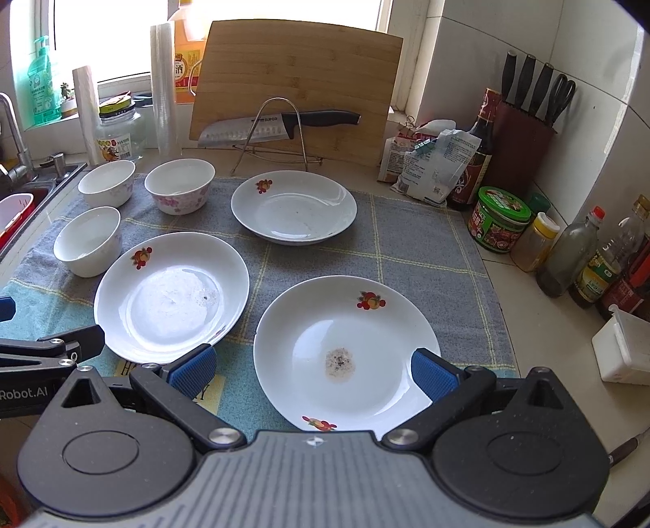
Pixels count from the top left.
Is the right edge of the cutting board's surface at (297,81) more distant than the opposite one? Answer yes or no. No
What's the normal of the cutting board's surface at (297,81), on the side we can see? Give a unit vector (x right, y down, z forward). x=-0.09, y=0.38, z=-0.92
